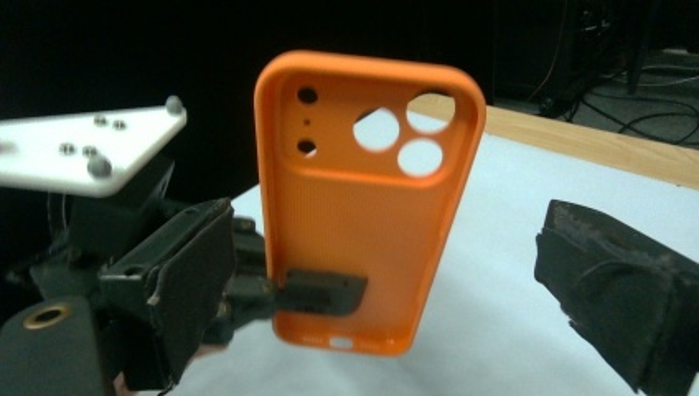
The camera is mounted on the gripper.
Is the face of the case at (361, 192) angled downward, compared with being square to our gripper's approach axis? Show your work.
Normal (right, down, forward): x=-0.08, y=0.58, z=-0.81
Fingers: x=-0.01, y=-0.31, z=0.95
Result: Yes
